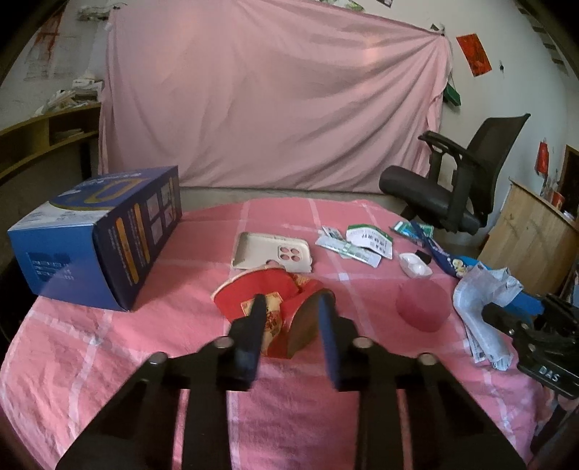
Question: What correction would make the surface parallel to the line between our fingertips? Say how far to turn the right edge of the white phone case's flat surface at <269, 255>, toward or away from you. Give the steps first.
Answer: Normal (right, down, forward): (0.16, -0.83, -0.53)
Line between the fingertips: (1.00, 0.01, 0.01)
Result: Turn it toward me by 9 degrees.

